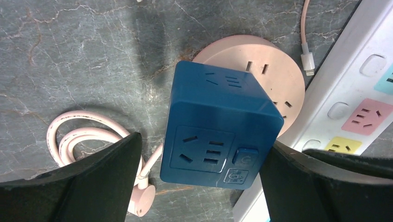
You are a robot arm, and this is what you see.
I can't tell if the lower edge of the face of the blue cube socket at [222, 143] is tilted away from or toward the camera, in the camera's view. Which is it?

away

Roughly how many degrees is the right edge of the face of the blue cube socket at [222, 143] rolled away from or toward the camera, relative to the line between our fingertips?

2° away

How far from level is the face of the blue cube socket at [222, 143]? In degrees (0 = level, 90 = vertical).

1°

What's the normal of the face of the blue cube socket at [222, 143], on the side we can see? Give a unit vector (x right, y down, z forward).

[0.04, 0.51, -0.86]

